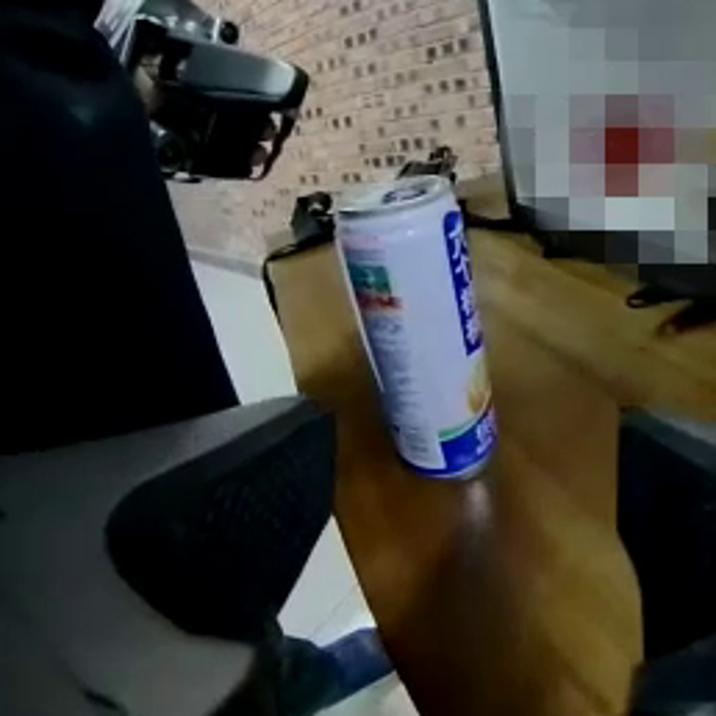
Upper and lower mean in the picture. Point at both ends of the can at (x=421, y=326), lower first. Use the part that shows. (x=458, y=480) and (x=390, y=179)
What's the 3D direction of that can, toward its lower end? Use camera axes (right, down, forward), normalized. (0.25, 0.83, 0.50)
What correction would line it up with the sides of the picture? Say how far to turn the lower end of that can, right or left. turn it left by 13 degrees
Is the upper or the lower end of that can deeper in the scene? lower
